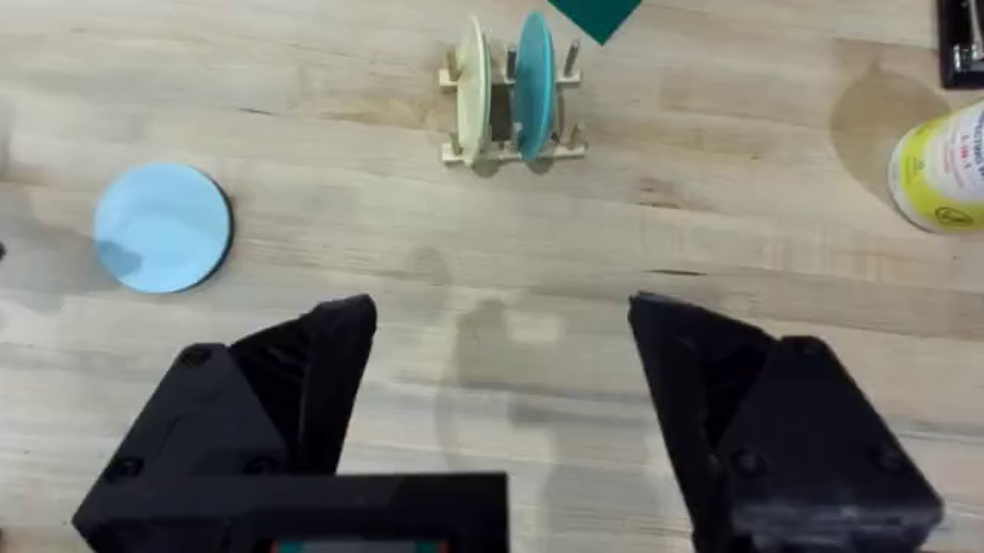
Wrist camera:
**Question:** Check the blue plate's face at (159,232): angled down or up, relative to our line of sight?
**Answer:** up

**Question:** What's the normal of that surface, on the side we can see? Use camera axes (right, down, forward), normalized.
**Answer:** [0.01, -0.08, -1.00]

